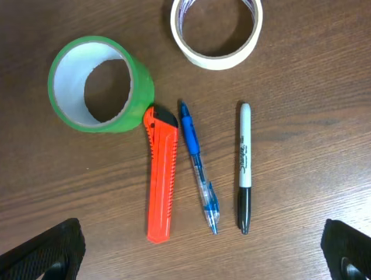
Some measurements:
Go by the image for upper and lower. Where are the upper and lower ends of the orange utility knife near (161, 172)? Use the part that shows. (164, 105) and (159, 243)
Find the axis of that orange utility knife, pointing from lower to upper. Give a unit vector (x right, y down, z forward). (0.04, -0.99, -0.09)
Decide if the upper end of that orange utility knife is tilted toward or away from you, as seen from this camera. Toward
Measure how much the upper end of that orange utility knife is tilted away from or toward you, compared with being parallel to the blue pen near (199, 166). Toward by 6°
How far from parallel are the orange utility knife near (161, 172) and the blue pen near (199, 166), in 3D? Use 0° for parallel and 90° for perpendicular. 19°
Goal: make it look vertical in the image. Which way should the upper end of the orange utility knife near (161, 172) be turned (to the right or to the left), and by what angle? Turn it left by 2°
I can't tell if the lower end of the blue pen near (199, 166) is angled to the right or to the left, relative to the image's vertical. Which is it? Right
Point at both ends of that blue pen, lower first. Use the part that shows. (218, 233) and (181, 102)
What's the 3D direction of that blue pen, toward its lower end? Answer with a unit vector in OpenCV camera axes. (0.27, 0.96, 0.02)
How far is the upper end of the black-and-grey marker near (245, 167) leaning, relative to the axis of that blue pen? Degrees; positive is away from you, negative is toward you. 3
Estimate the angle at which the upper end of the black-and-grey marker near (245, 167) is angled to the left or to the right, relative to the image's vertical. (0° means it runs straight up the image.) Right by 1°
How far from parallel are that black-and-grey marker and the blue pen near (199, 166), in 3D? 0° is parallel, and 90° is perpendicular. 16°
